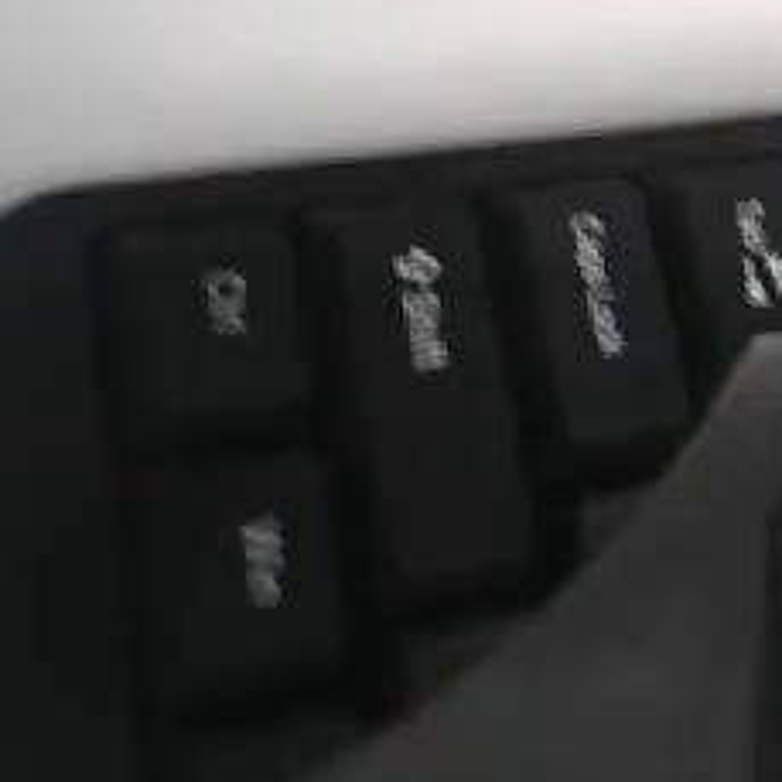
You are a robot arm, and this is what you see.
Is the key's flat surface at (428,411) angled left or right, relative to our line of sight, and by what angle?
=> right by 9°
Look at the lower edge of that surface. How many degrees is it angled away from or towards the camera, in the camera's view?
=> towards the camera by 17°
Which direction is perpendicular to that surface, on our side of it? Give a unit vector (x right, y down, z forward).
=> x=0.13, y=-0.30, z=-0.94
